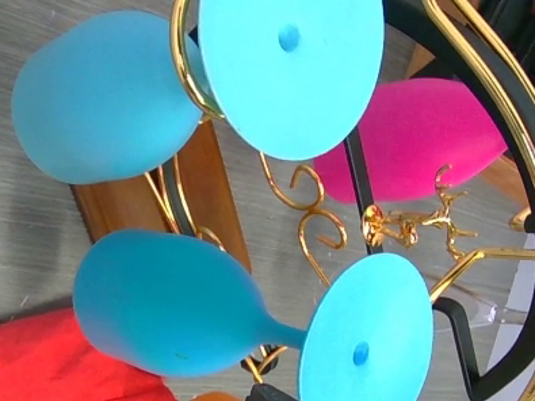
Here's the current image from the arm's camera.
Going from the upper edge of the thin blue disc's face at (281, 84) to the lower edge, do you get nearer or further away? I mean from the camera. Nearer
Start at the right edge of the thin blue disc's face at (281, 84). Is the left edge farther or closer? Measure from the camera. Closer
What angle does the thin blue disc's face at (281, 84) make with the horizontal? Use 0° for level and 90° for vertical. 9°
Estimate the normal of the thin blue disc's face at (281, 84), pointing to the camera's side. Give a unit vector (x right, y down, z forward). (0.65, -0.11, -0.75)
